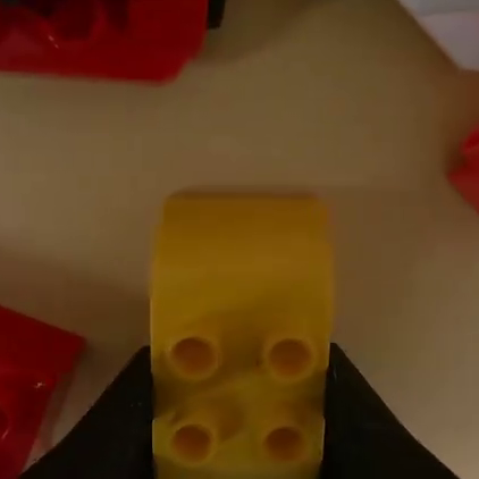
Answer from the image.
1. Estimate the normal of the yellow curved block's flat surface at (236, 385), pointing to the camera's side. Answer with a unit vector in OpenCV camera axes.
[-0.01, 0.06, -1.00]
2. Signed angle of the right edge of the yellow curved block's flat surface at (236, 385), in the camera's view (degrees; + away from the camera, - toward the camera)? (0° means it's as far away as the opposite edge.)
-1
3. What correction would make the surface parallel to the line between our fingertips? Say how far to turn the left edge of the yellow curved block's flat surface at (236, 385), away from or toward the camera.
Turn it 2° toward the camera.
